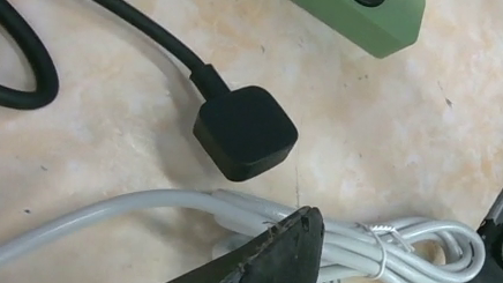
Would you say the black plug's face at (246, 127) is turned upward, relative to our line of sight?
yes
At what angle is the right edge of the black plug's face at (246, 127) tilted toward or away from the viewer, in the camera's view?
away by 14 deg
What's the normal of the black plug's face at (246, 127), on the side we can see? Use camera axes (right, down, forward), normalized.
[0.23, -0.42, -0.88]
